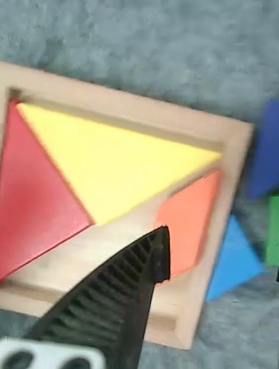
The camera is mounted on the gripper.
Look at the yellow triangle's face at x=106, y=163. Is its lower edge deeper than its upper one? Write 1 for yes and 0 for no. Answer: 1
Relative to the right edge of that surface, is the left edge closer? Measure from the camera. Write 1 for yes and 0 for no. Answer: 0
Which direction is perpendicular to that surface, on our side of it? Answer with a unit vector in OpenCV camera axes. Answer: (-0.22, 0.19, -0.96)
